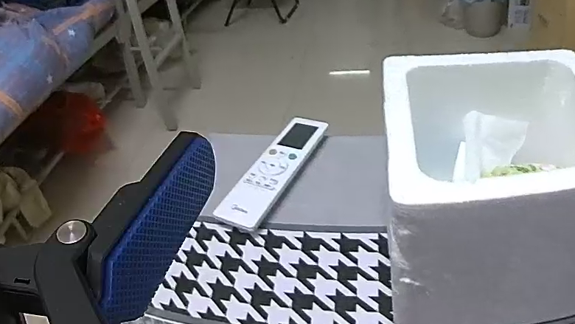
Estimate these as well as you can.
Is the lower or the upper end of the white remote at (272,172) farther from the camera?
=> Upper.
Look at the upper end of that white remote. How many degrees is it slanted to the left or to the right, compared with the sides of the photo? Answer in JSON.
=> {"direction": "right", "degrees": 38}
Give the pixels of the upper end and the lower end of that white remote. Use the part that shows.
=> (317,115) and (228,228)
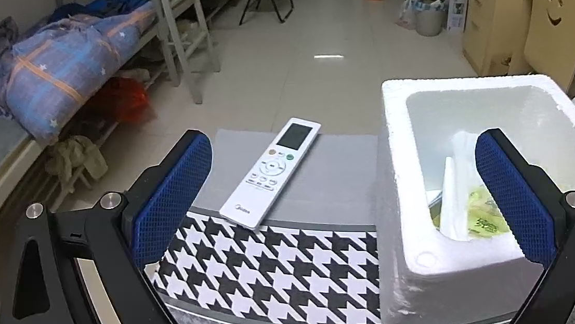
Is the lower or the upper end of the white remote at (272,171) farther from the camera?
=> Upper.
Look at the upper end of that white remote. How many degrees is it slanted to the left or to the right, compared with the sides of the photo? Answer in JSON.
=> {"direction": "right", "degrees": 35}
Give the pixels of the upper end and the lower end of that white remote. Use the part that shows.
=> (310,117) and (233,224)
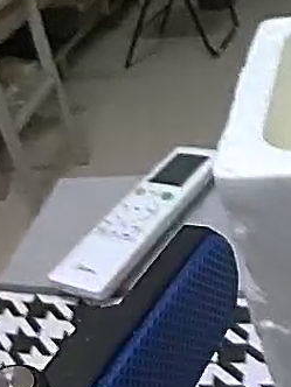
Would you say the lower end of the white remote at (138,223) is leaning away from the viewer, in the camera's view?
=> No.
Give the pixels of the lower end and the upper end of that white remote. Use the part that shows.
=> (68,301) and (209,146)
